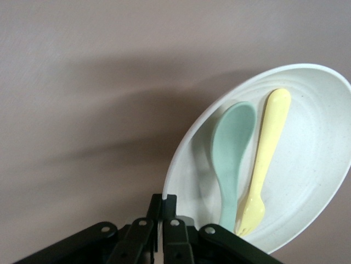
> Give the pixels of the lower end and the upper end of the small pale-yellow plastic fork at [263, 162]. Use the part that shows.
[246, 238] and [280, 88]
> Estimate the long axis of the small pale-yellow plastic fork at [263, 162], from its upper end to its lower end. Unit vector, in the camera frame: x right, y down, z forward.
[-0.04, 0.93, 0.37]
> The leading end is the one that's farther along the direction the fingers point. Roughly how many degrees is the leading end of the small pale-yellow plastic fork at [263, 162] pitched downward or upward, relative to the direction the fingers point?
73° down
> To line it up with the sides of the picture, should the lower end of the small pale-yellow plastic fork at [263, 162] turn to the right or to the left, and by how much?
turn it 13° right
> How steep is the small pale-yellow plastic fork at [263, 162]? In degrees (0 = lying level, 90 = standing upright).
5°
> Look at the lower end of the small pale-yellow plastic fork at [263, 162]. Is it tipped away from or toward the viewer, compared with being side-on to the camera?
away
